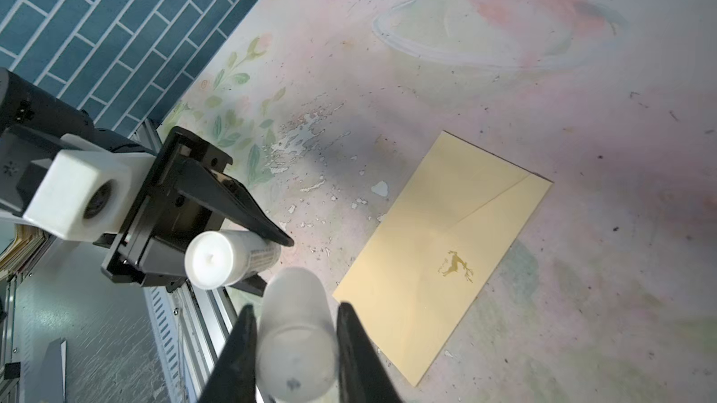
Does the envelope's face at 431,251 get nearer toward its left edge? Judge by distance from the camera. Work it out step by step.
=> Normal (right, down, forward): [-0.34, -0.23, -0.91]
Result: No
